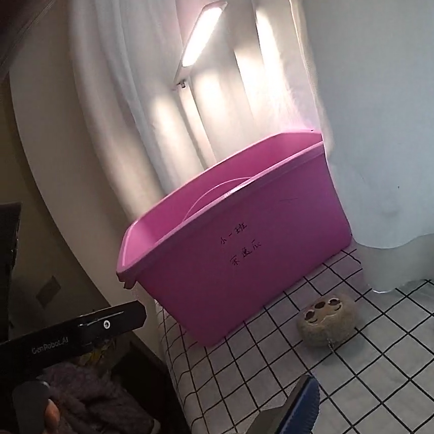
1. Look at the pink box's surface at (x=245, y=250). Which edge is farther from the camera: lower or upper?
Lower.
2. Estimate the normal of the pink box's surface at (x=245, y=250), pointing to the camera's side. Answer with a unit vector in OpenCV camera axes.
x=0.25, y=0.33, z=-0.91
